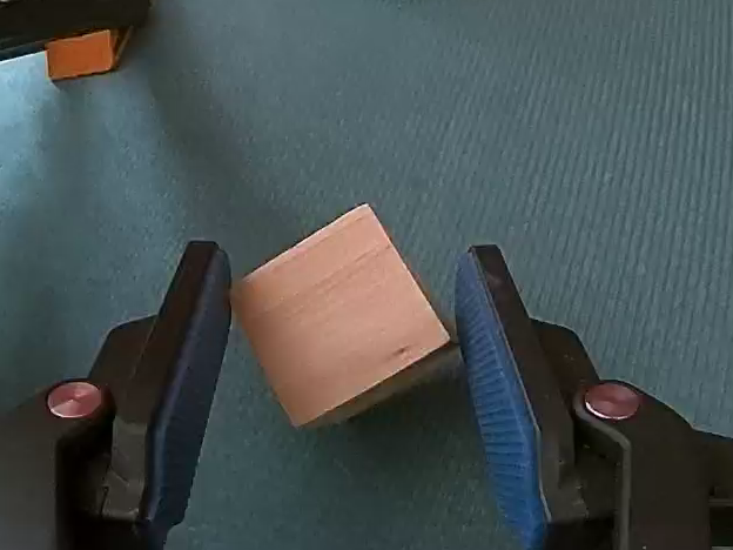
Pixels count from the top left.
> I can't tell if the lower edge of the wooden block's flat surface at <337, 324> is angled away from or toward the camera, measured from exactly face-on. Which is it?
Toward the camera
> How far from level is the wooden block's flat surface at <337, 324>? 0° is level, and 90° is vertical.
14°
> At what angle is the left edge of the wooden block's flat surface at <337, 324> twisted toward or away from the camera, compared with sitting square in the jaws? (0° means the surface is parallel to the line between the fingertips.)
19° away from the camera
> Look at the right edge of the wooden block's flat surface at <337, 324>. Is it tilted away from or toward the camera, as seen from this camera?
Toward the camera
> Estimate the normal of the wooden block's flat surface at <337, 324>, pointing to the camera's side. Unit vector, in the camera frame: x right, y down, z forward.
[-0.28, -0.25, -0.93]
